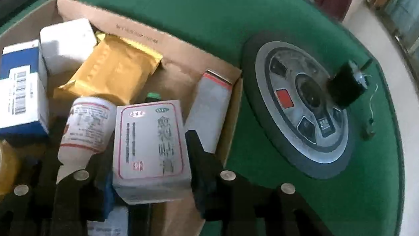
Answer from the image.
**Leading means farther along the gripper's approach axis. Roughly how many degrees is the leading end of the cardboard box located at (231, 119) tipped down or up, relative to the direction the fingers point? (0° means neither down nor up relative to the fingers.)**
40° up

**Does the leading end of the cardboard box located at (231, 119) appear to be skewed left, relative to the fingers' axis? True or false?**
false

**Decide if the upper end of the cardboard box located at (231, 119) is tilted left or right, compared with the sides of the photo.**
right

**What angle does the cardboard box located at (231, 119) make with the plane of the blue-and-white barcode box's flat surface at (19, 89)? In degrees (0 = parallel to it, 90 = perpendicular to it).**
2°

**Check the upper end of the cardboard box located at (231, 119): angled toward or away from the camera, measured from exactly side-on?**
away from the camera

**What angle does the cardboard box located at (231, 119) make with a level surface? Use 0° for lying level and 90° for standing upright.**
2°

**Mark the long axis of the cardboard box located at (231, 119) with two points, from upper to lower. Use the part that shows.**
(240, 75) and (219, 162)

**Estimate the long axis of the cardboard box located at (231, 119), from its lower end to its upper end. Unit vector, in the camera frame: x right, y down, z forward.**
x=0.25, y=-0.82, z=0.51

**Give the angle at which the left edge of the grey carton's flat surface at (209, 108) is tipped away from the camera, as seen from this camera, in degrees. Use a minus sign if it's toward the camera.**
-21

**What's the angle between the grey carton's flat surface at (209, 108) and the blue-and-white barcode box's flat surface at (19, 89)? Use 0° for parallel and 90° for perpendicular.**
6°

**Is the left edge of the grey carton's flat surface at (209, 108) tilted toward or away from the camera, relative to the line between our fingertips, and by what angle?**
4° toward the camera

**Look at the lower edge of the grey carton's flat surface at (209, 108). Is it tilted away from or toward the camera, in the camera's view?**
toward the camera

